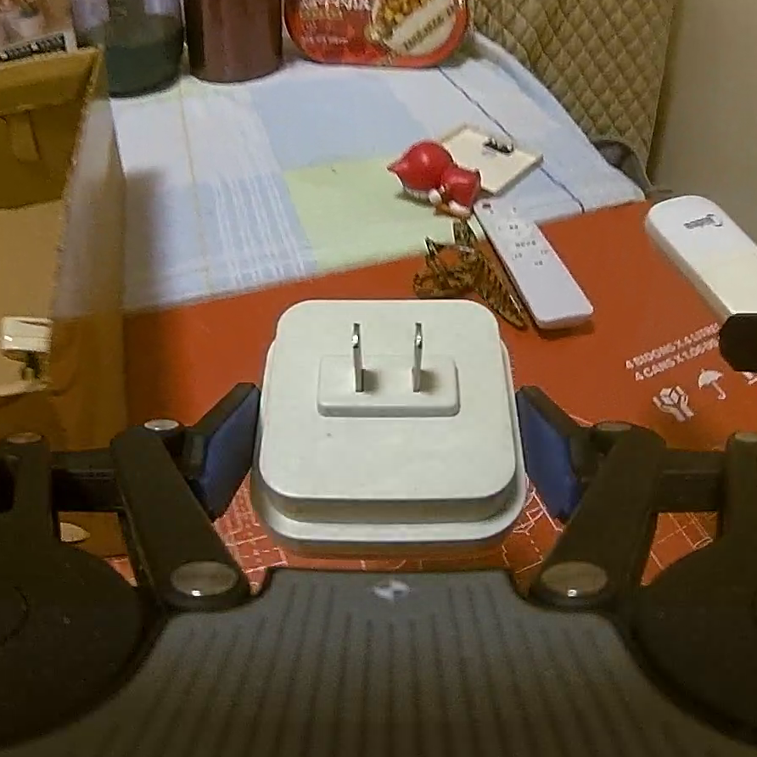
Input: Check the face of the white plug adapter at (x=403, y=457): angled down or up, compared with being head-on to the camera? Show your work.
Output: Normal (right, down, forward): x=-0.02, y=-0.60, z=-0.80
Result: up
